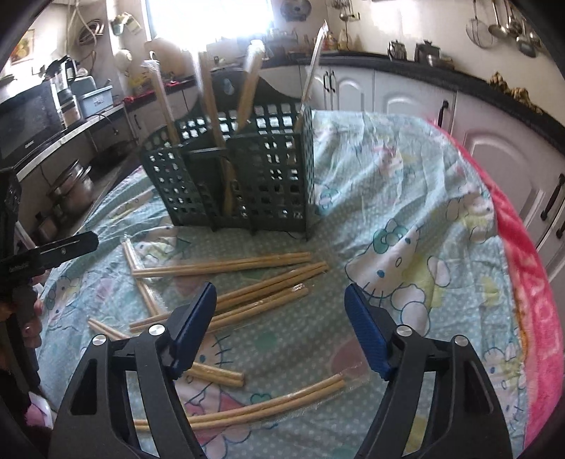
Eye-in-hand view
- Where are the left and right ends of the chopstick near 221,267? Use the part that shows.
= 132,273 and 311,256
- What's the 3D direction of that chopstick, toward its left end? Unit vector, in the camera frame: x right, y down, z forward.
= (-0.99, 0.13, 0.03)
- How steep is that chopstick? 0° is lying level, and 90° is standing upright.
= 1 degree
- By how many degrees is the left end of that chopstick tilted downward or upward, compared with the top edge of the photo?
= down by 6 degrees
